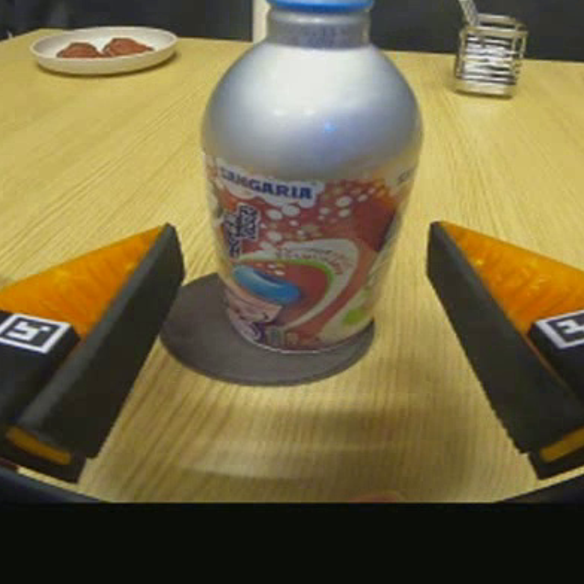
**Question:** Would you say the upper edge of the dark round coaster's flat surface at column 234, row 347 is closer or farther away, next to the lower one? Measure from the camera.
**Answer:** farther away

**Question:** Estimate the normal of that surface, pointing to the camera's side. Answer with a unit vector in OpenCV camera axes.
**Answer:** [0.01, -0.65, -0.76]

